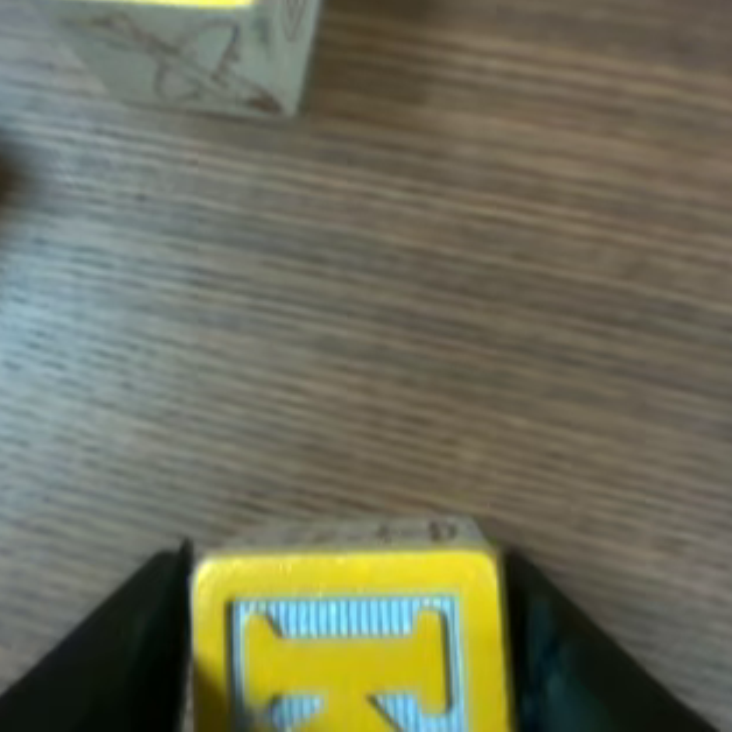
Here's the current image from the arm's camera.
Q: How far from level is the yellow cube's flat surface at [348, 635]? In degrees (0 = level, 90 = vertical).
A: 7°
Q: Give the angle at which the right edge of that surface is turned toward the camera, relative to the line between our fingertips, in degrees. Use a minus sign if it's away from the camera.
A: 2
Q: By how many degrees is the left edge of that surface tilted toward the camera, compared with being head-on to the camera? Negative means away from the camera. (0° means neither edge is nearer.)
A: -2
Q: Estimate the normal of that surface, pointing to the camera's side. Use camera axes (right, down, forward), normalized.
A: (0.00, 0.00, -1.00)
